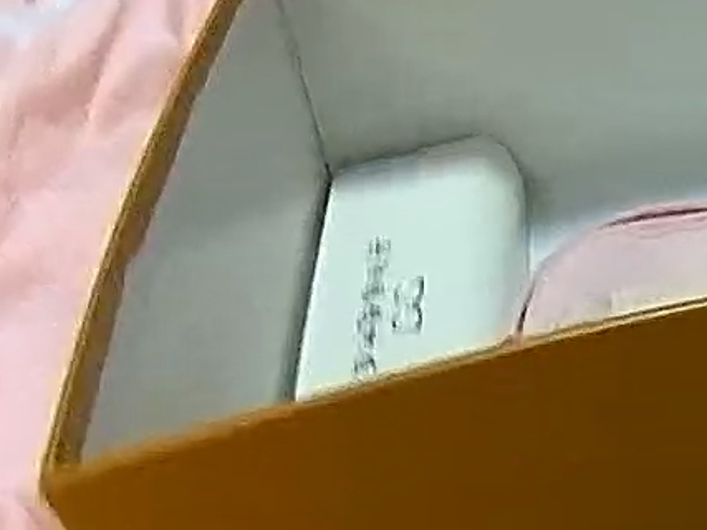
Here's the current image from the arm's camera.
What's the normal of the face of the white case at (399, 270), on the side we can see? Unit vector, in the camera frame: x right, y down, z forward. [-0.23, -0.79, -0.56]
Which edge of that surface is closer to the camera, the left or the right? right
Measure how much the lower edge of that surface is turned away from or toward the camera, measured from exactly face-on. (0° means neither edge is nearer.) toward by 54 deg
